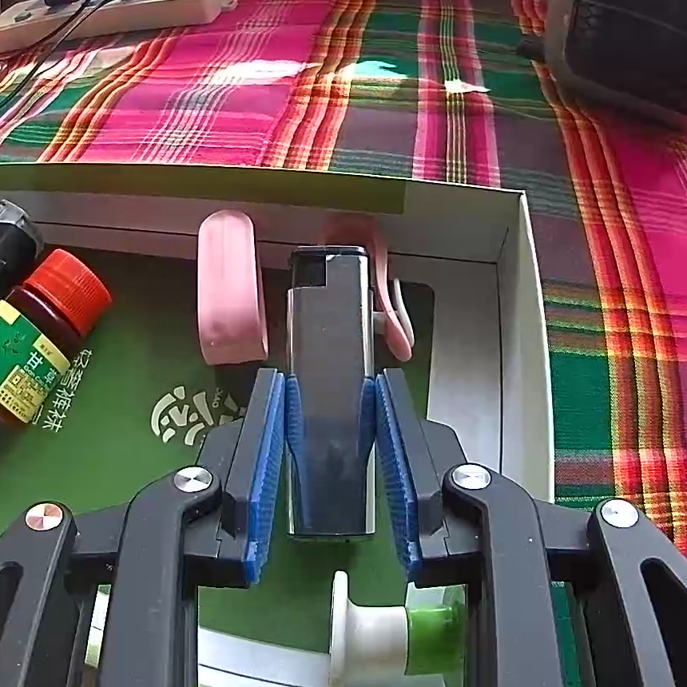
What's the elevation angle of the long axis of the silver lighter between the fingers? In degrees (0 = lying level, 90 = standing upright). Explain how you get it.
Ends: lower (328,538); upper (328,244)
Axis, upper to lower (right, down, forward): (0.01, 0.98, -0.21)
Up: (0.00, -0.51, -0.86)
Result: 19°

